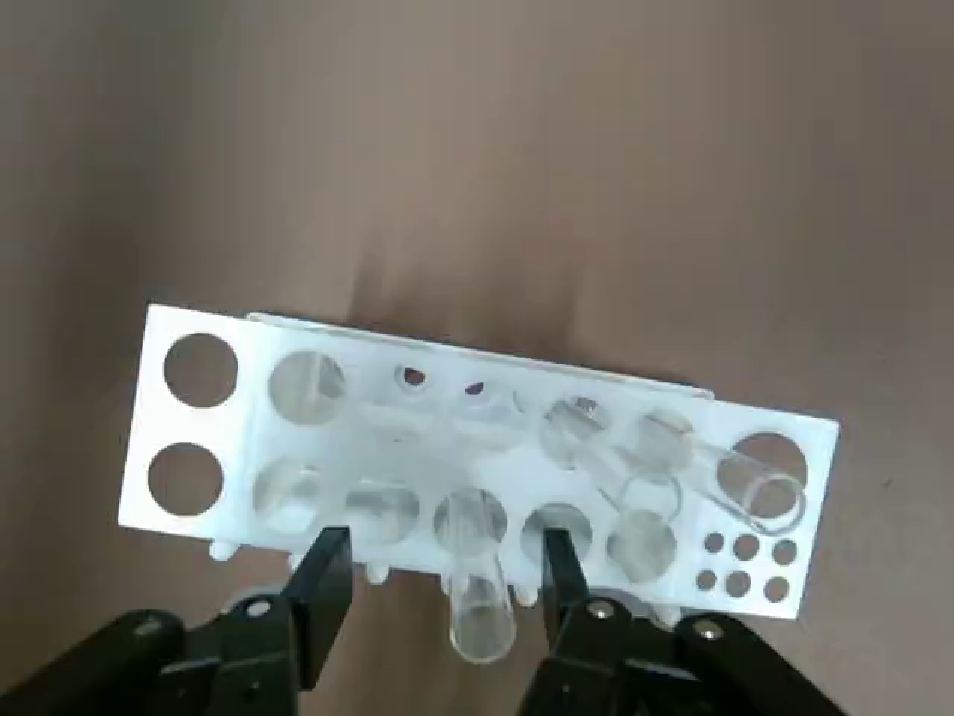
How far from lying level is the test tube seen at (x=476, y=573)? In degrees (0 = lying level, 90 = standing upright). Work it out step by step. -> Ends: lower (x=488, y=663); upper (x=465, y=490)
Axis, upper to lower (right, down, forward): (0.10, 0.47, -0.88)
Up: (0.07, 0.05, -1.00)
Result: 65°.
